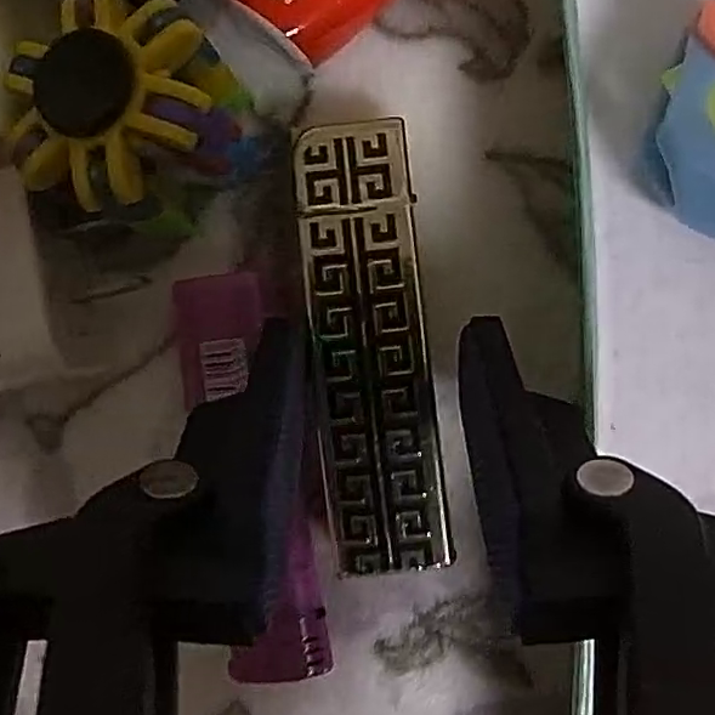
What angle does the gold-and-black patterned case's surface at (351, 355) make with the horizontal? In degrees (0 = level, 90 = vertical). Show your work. Normal (right, down, forward): (-0.09, 0.06, -0.99)
Up: (-0.14, 0.05, -0.99)
Result: 3 degrees
